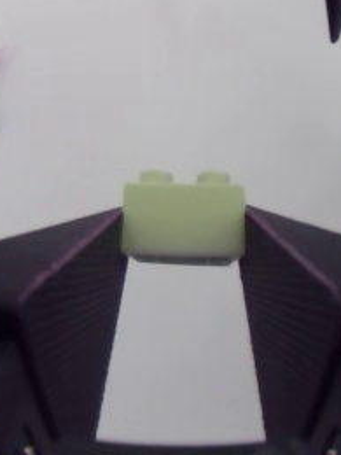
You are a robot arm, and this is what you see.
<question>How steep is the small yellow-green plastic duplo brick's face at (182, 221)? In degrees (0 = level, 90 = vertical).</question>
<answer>20°</answer>
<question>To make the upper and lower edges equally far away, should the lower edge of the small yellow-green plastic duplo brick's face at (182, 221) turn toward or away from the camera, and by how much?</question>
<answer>turn it away from the camera by 1°</answer>
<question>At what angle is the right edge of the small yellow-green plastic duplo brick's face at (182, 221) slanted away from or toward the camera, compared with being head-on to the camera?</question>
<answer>toward by 1°</answer>
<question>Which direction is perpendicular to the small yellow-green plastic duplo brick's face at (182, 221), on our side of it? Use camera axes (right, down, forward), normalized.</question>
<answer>x=-0.05, y=0.00, z=-1.00</answer>
